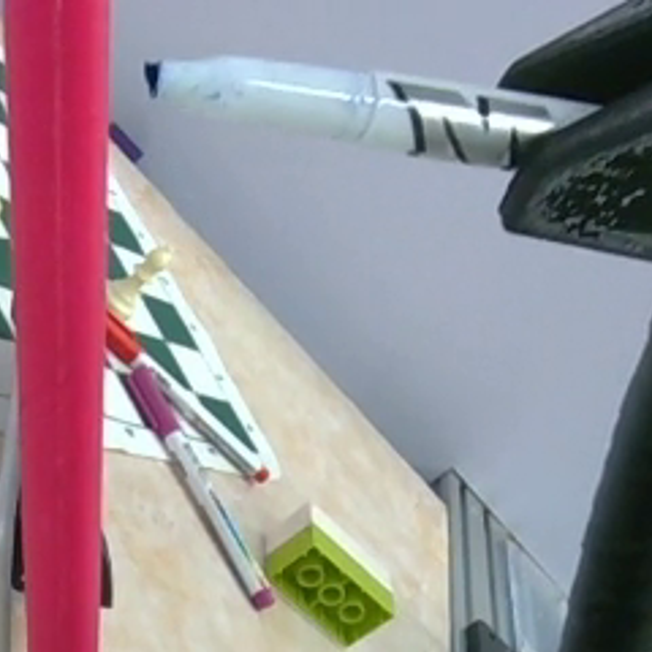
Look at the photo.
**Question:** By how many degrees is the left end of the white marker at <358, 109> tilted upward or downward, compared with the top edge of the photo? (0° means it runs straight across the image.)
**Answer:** 9 degrees up

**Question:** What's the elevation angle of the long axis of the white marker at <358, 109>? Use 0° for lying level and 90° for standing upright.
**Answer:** 32 degrees

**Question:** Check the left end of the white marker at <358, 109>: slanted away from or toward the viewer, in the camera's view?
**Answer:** Toward

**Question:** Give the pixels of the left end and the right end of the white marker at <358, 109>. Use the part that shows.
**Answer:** <143, 76> and <583, 144>

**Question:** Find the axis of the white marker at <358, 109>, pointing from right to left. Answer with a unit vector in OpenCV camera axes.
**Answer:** [-0.93, -0.13, -0.35]

